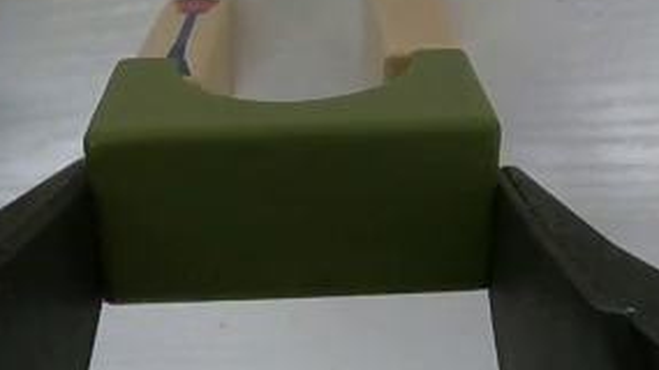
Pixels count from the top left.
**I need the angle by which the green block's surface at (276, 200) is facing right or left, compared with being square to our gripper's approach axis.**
4 degrees right

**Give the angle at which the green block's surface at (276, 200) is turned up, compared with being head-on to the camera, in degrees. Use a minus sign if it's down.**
-27

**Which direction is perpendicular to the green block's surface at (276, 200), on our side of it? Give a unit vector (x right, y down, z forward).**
(0.04, 0.44, -0.90)

